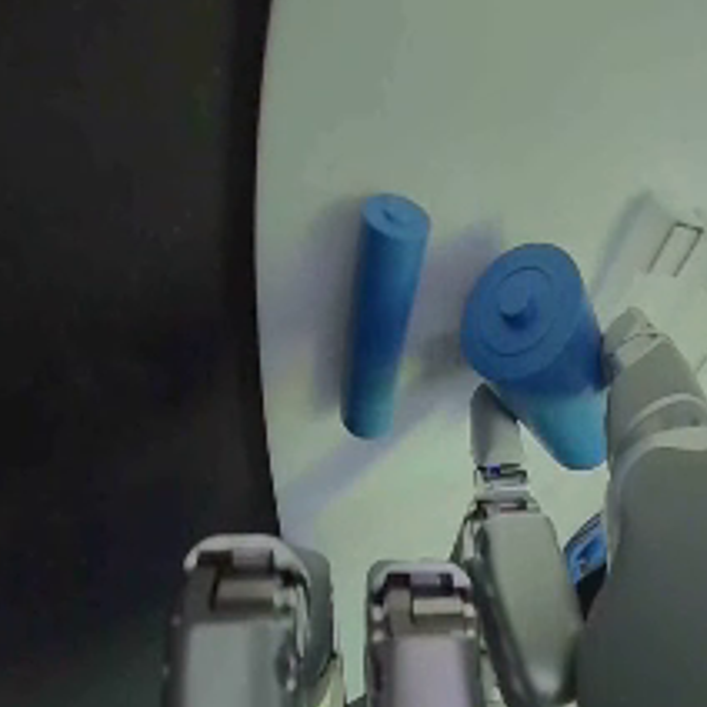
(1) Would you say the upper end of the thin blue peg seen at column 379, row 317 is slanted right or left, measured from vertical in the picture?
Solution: Right
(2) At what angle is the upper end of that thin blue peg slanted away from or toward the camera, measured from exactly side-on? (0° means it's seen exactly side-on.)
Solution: Toward the camera by 40 degrees
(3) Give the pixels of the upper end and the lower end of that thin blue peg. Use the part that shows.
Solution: column 400, row 196 and column 364, row 438
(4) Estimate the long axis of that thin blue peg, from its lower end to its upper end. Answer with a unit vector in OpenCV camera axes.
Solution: x=0.08, y=-0.74, z=-0.66
